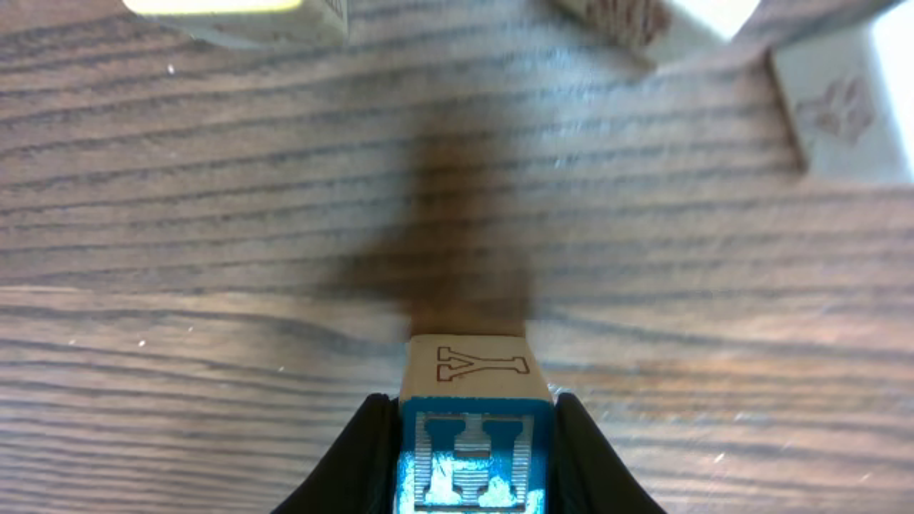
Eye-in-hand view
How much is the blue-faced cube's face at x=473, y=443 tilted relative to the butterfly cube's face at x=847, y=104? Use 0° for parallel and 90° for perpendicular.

81 degrees

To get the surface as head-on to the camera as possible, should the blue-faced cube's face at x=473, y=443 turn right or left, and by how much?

turn it left by 4 degrees

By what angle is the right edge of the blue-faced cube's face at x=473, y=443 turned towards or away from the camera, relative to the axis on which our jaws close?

away from the camera by 2 degrees

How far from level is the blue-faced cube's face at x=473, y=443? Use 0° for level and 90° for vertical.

13 degrees

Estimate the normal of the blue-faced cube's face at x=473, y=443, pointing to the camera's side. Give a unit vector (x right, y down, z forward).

x=0.04, y=0.01, z=-1.00

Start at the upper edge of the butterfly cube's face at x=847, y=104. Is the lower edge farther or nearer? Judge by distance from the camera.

farther

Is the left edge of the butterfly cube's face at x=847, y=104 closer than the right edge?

no

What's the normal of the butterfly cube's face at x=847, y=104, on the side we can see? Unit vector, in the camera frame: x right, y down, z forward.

x=-0.89, y=0.44, z=0.14

